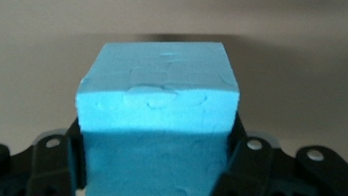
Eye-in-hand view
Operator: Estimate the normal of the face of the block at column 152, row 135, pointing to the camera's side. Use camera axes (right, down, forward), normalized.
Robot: x=0.03, y=0.46, z=-0.89
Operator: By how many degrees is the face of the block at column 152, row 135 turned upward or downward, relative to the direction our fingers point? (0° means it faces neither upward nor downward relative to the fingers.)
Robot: 3 deg down
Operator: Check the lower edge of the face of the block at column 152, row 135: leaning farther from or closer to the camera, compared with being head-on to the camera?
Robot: farther
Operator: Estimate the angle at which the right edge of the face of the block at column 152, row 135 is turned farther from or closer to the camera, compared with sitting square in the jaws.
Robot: 3 deg farther
